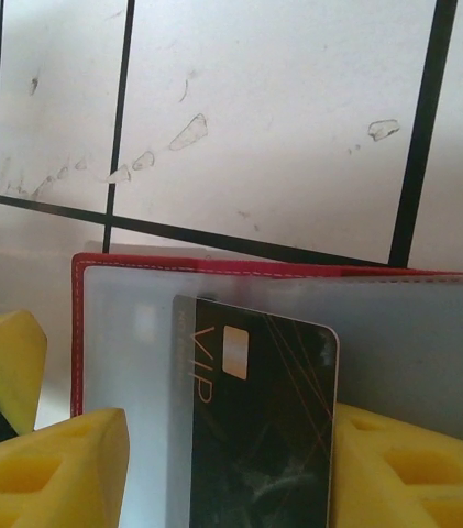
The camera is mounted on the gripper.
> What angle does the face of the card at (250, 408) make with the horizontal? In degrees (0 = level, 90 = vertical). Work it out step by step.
Normal (right, down, forward): (-0.71, 0.04, -0.71)
Up: (-0.61, 0.01, -0.79)
Result: 8°
